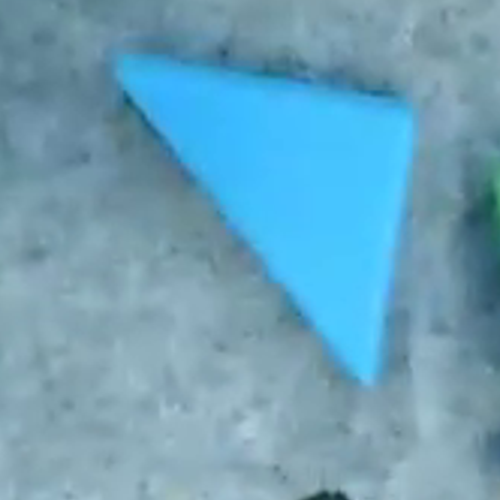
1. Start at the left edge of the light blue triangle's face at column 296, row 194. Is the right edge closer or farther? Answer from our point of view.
closer
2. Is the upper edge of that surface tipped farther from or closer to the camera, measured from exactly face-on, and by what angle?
closer to the camera by 15°
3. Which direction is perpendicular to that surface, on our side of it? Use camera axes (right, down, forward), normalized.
(-0.18, 0.30, -0.94)
